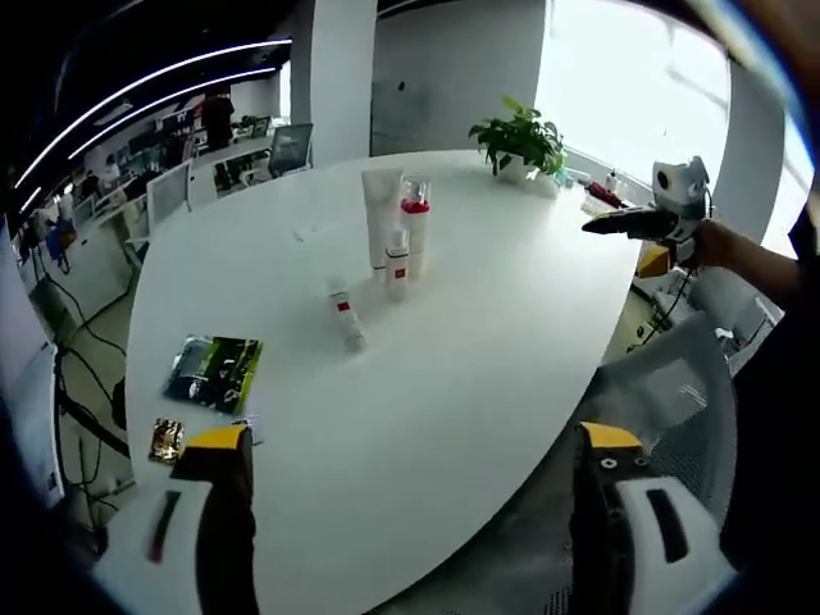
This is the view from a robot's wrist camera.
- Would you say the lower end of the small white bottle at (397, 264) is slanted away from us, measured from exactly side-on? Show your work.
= Ends: lower (395, 300); upper (398, 228)
Axis, upper to lower (right, down, forward): x=-0.06, y=0.76, z=0.64
Result: yes
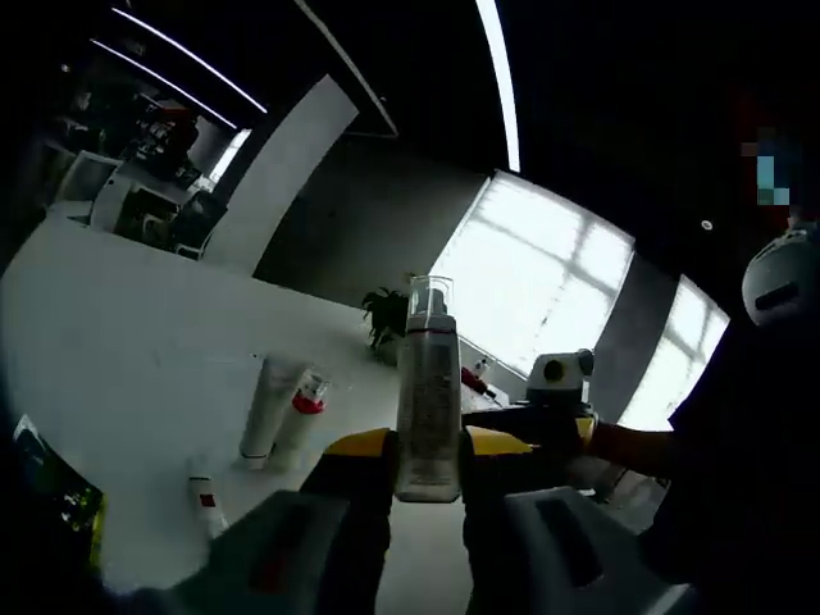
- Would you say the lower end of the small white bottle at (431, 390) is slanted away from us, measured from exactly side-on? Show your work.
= Ends: lower (430, 501); upper (429, 277)
Axis, upper to lower (right, down, forward): x=-0.02, y=0.83, z=-0.55
Result: no
